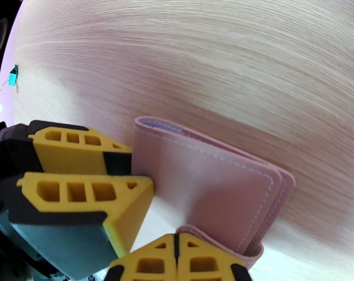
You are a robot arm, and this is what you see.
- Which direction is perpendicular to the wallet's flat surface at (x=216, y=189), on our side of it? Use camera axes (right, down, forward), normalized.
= (-0.51, 0.21, -0.84)
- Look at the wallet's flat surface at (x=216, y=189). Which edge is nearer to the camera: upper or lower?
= The upper edge.
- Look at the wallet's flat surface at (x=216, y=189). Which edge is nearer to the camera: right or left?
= The right edge.
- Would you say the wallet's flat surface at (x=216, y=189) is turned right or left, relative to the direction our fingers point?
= Left.
